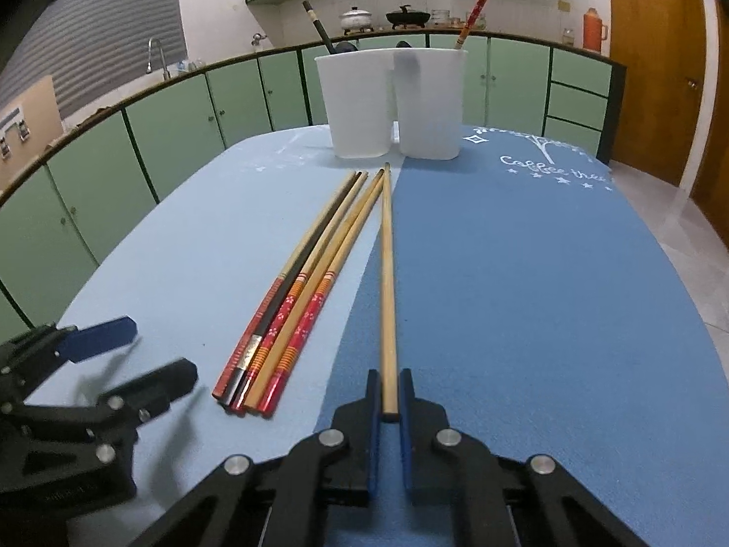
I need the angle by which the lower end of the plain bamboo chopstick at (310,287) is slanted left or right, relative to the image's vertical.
left by 29°
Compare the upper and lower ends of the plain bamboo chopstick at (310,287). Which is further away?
upper
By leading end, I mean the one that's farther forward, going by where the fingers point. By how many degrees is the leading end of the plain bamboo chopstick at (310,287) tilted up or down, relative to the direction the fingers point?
up by 34°
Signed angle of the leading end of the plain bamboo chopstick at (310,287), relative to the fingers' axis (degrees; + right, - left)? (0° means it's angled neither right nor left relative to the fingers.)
16
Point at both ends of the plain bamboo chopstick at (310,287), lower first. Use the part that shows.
(248,410) and (382,170)
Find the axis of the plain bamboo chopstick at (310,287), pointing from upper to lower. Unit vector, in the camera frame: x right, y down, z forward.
x=-0.29, y=0.67, z=-0.69
